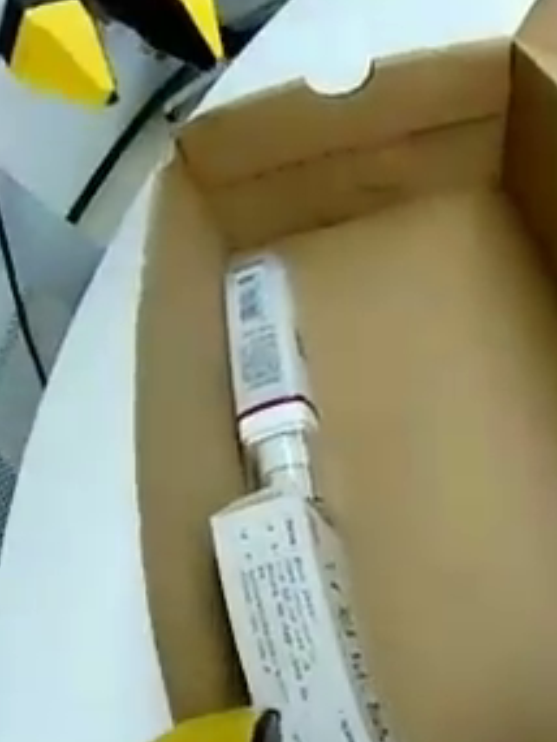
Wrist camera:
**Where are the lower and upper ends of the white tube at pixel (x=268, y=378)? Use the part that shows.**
(x=289, y=500) and (x=254, y=256)

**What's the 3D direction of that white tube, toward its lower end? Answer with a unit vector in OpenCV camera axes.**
x=0.14, y=0.84, z=-0.52

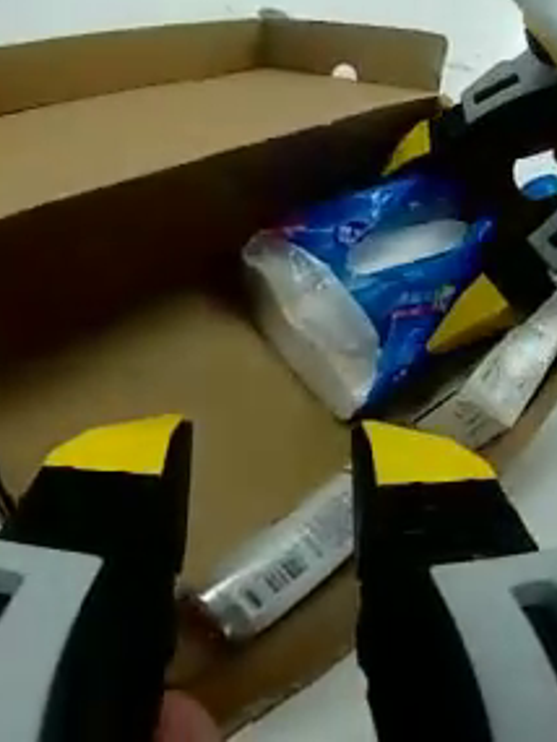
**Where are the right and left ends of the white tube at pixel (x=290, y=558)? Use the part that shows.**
(x=364, y=483) and (x=212, y=627)

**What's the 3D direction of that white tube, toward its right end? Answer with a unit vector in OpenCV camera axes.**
x=0.66, y=-0.52, z=0.55

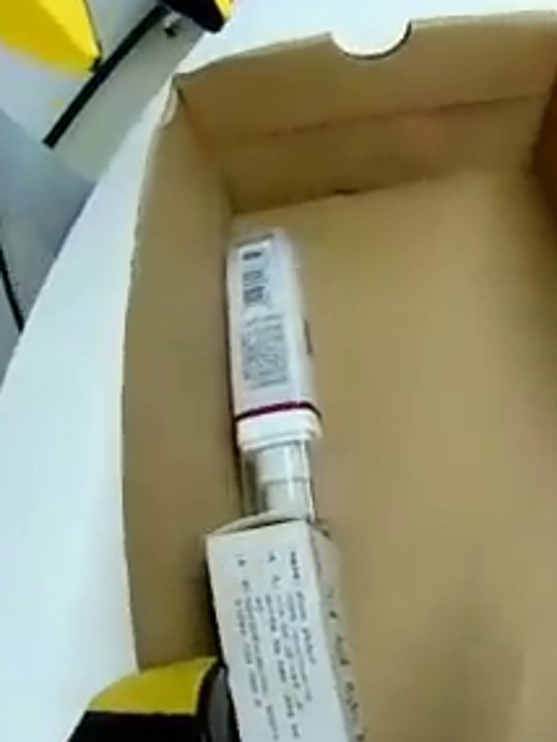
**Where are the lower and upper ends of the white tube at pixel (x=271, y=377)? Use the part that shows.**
(x=284, y=522) and (x=264, y=233)

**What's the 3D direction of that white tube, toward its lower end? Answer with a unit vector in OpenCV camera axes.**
x=0.07, y=0.92, z=-0.38

